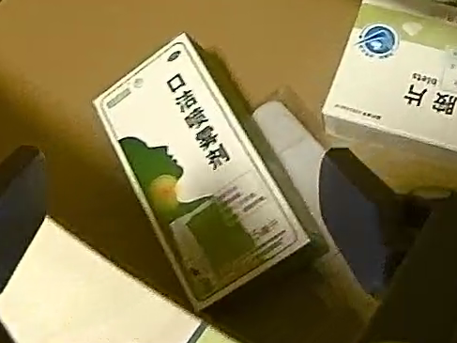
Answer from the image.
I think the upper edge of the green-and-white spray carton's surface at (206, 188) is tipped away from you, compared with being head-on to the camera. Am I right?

Yes

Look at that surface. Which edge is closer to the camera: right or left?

The right edge

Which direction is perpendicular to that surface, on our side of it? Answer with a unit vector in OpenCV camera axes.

(-0.34, -0.26, -0.91)

